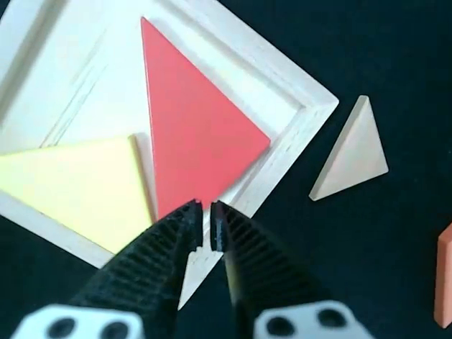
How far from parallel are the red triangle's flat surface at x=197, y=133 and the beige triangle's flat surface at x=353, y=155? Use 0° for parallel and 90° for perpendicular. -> 1°.
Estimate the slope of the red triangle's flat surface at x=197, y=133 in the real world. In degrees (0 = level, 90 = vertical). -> 0°.
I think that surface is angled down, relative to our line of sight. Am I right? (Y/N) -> Y
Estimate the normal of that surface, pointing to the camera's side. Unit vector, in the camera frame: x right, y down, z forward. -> (0.05, 0.27, -0.96)
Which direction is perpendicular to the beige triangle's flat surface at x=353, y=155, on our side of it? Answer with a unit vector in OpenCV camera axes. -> (0.07, 0.25, -0.97)
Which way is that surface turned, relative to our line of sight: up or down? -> Down.
